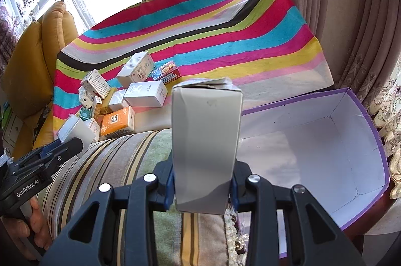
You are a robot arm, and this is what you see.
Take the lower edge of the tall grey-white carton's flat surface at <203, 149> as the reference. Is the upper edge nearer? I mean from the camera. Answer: Yes.
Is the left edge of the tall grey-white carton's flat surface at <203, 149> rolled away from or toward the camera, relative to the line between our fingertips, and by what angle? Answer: 3 degrees away from the camera.
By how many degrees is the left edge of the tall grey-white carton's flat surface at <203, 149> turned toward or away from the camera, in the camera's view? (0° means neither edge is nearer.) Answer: 3 degrees away from the camera.
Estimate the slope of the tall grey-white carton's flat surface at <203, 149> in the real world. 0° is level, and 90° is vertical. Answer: 49 degrees.
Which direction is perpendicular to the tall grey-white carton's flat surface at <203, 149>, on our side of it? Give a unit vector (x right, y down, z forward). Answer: (-0.07, 0.35, -0.93)
